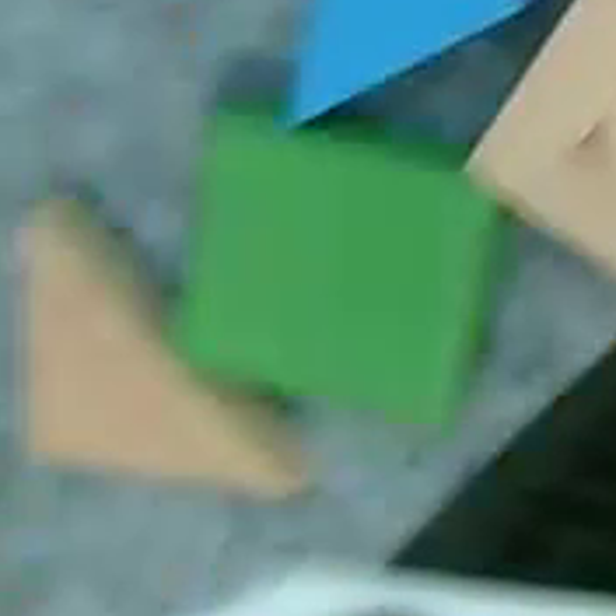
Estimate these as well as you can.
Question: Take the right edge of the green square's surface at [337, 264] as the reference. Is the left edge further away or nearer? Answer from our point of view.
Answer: Further away.

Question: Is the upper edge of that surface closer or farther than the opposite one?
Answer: Closer.

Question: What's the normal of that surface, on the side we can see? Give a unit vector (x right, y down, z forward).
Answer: x=-0.42, y=0.43, z=-0.80

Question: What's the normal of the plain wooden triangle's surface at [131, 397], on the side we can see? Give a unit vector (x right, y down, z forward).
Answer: x=-0.45, y=0.43, z=-0.78

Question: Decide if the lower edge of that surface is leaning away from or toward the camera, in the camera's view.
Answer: Away from the camera.

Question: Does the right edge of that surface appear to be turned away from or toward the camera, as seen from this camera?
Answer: Toward the camera.

